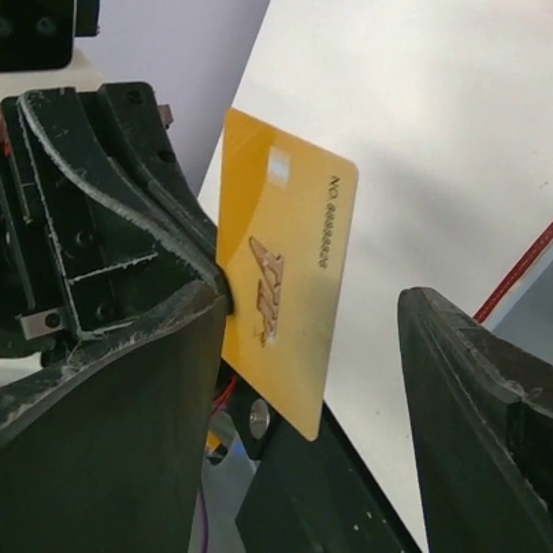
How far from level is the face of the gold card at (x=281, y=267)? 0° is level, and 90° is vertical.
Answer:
25 degrees
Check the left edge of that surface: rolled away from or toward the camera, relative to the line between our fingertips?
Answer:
away
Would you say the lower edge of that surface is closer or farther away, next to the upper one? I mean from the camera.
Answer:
farther away
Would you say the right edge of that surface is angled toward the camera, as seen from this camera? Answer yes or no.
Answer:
yes
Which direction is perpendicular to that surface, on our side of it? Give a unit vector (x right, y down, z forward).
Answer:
x=-0.78, y=0.24, z=-0.58
